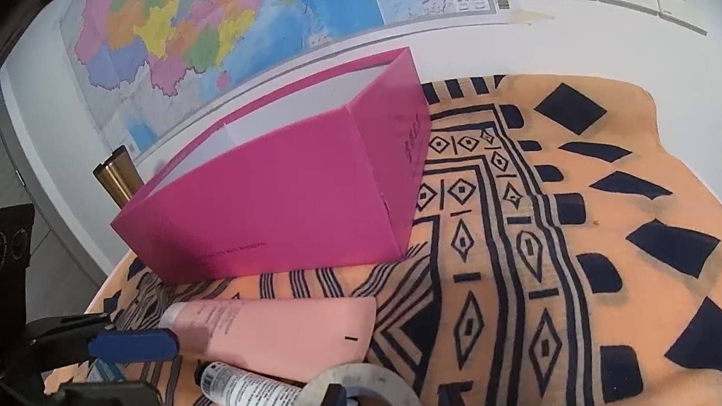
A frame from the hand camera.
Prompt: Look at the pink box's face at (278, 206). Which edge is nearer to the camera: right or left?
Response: right

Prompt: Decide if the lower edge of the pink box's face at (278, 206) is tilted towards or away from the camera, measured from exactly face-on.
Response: away

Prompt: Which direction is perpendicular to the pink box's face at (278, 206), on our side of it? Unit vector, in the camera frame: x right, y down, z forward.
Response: [-0.24, 0.59, -0.77]

